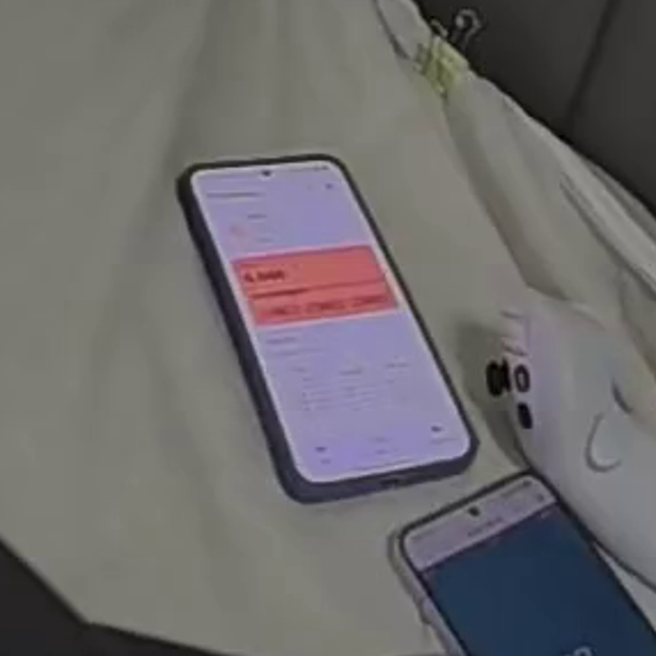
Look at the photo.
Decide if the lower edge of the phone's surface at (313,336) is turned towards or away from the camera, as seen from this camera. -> Towards the camera
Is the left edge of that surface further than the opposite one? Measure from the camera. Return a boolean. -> False
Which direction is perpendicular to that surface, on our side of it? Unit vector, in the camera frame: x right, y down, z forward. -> x=0.33, y=-0.62, z=-0.71
